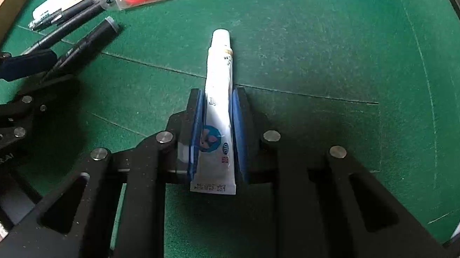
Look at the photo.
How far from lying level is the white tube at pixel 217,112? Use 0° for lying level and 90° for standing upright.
0°
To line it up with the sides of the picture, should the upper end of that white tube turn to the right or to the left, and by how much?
turn it 3° left
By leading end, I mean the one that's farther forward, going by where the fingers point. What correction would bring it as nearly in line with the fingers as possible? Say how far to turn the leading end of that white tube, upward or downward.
turn it 40° down
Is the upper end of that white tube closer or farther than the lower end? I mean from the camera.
farther
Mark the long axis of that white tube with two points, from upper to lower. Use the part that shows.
221,29 and 213,193
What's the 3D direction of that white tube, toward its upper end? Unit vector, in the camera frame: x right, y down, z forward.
[0.02, -0.98, 0.21]
